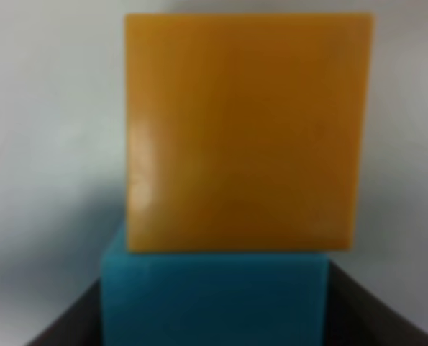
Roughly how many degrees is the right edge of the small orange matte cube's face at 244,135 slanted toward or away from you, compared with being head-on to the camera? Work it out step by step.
Normal (right, down, forward): x=0.05, y=0.18, z=-0.98
Result: away by 7°
